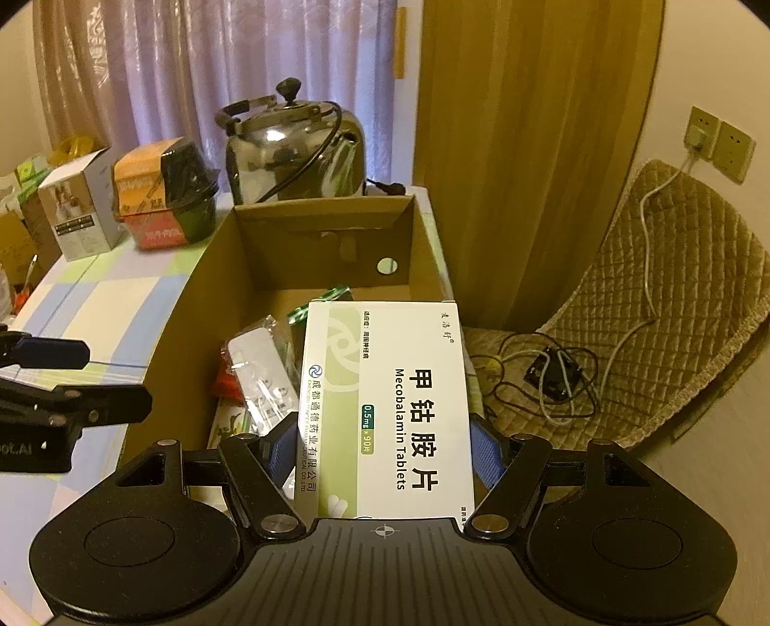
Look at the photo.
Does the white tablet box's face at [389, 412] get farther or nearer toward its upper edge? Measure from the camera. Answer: Farther
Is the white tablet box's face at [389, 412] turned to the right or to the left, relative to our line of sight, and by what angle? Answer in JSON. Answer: {"direction": "right", "degrees": 2}
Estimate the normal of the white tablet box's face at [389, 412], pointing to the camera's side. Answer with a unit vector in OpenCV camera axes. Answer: [0.03, -0.52, -0.85]
